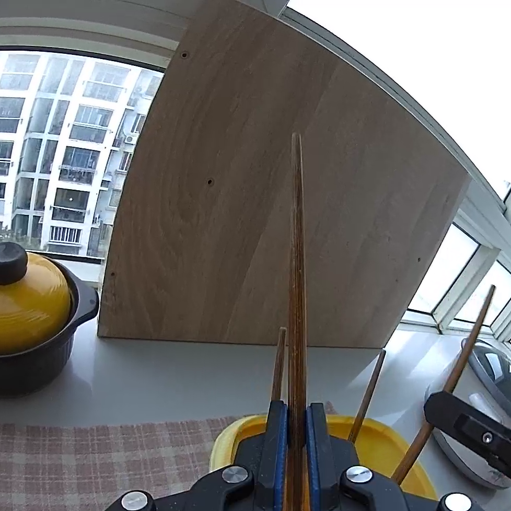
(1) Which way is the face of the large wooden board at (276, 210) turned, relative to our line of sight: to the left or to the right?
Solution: right
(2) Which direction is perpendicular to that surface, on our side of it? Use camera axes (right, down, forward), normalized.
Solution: (0.40, 0.38, -0.83)
